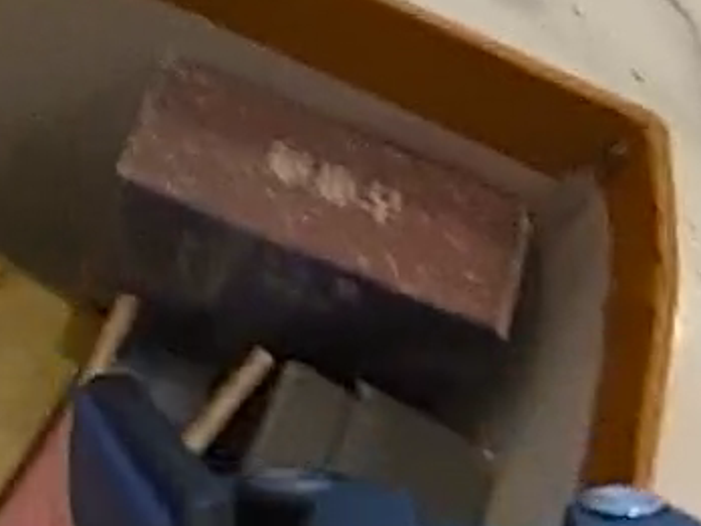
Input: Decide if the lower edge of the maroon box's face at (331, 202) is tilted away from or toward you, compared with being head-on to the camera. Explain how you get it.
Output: Normal (right, down, forward): [0.28, -0.41, -0.87]
Result: Toward.
